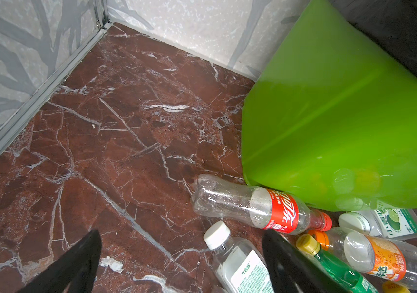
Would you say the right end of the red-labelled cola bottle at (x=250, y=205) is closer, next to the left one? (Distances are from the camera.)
No
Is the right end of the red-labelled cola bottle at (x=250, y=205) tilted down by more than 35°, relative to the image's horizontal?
No
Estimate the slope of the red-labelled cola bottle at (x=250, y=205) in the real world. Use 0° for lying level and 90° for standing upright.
1°
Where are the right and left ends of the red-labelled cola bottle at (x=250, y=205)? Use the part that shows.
(x=331, y=227) and (x=192, y=189)
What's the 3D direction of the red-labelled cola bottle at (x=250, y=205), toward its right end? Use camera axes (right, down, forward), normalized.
[0.94, 0.26, 0.23]
